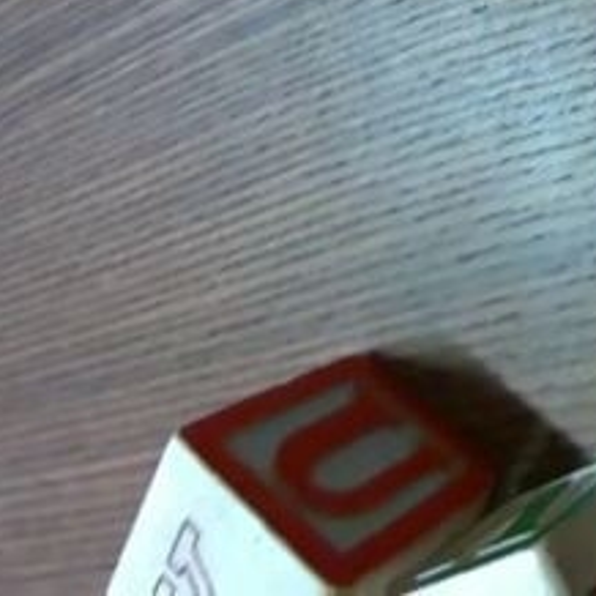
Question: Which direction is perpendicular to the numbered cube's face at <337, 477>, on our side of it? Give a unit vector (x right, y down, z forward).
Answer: x=0.27, y=-0.76, z=-0.60

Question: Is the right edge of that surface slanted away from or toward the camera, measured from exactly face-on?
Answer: away

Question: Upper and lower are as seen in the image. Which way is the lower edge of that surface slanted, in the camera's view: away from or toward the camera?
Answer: toward

